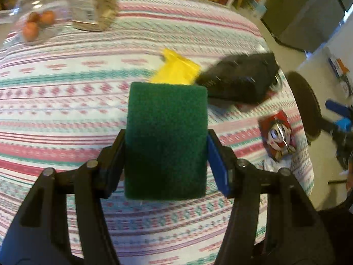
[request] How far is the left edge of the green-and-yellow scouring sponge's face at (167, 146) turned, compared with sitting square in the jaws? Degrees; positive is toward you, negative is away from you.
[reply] 5
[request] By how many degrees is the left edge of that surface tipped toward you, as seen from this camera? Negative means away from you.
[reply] 6
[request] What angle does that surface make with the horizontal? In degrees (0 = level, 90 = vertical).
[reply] 13°
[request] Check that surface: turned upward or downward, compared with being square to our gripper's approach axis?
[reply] up
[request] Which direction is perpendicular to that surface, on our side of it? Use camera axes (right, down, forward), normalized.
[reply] x=0.16, y=-0.06, z=-0.99
